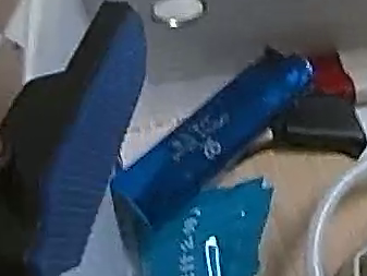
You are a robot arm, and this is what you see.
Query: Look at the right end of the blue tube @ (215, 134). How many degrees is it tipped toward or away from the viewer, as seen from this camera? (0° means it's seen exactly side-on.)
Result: Away by 12 degrees
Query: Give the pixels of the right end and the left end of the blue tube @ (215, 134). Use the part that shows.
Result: (301, 53) and (129, 212)
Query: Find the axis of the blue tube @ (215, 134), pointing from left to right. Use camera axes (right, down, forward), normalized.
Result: (0.72, -0.67, 0.17)
